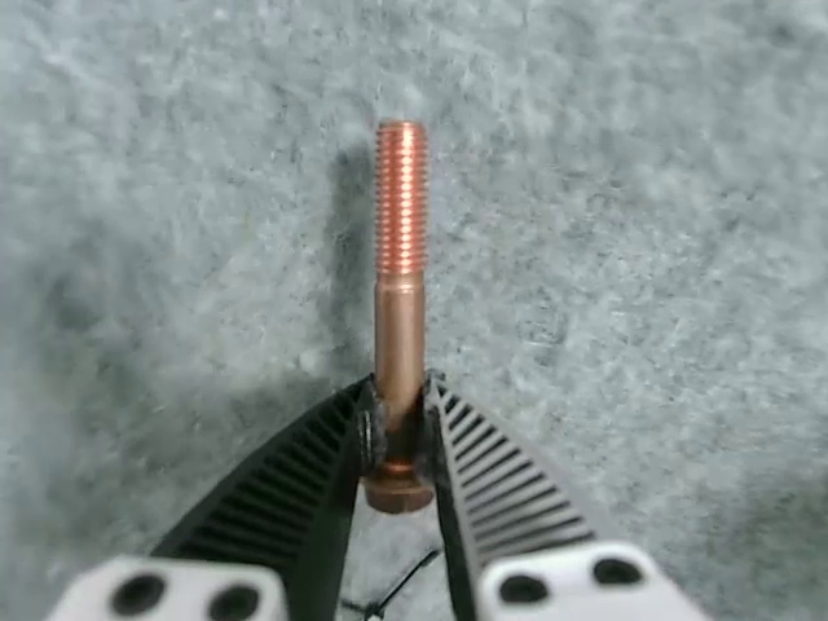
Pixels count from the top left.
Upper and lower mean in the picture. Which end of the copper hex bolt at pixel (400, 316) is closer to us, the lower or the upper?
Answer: upper
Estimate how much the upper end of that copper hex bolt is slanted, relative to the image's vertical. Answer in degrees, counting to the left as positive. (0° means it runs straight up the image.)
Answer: 0
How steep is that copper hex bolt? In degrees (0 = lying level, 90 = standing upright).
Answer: 15°
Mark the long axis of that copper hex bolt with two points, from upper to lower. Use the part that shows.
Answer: (401, 120) and (399, 512)
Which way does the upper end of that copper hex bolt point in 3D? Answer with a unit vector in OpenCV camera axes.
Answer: (0.01, -0.99, -0.12)
